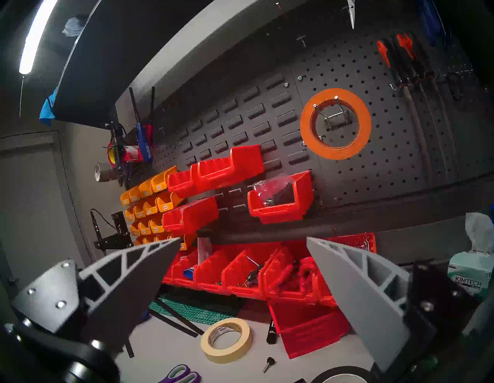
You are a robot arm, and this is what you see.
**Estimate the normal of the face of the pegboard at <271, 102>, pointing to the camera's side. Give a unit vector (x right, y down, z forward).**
[-0.50, 0.20, -0.84]

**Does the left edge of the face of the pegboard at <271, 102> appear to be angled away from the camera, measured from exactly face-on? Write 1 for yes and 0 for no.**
1

